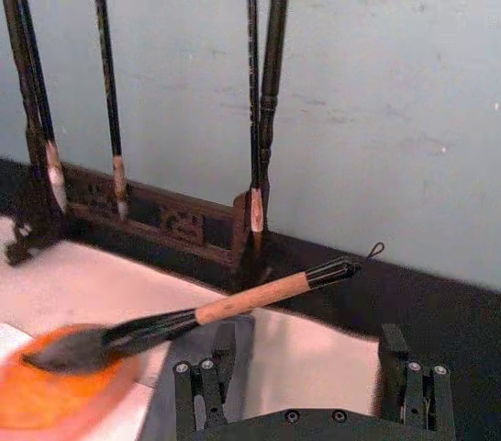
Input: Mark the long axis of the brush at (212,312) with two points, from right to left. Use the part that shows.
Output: (359,264) and (25,371)
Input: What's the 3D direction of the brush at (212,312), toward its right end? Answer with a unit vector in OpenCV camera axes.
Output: [0.90, -0.33, -0.28]
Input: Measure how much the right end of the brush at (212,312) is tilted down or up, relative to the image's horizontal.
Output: 18 deg up.
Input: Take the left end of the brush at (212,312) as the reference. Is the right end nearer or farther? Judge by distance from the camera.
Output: Nearer.
